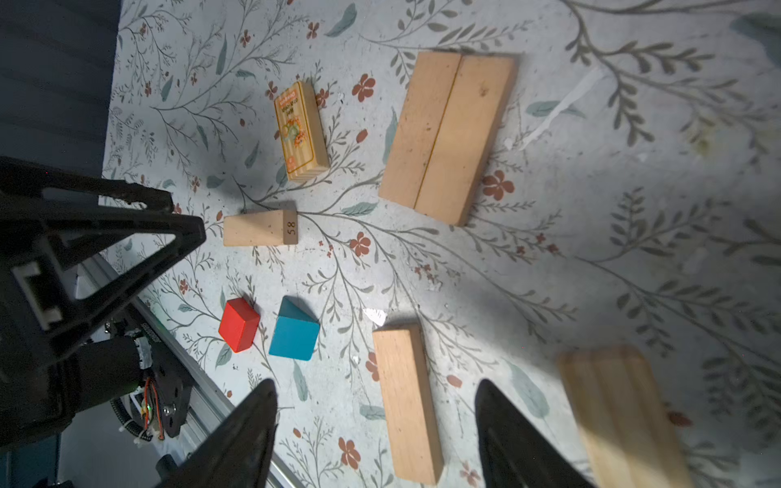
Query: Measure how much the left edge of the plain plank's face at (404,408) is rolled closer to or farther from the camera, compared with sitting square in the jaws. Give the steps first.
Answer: Normal (right, down, forward): (-0.45, 0.02, -0.89)
Line between the fingertips: (1.00, 0.00, 0.06)
Result: 30 degrees farther
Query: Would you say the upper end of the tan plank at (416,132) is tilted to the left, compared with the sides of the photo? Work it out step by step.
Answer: Ends: upper (441,48); lower (395,202)
Result: No
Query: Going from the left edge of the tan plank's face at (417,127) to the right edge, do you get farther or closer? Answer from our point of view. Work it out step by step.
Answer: Normal (right, down, forward): (-0.47, 0.01, -0.88)
Result: Closer
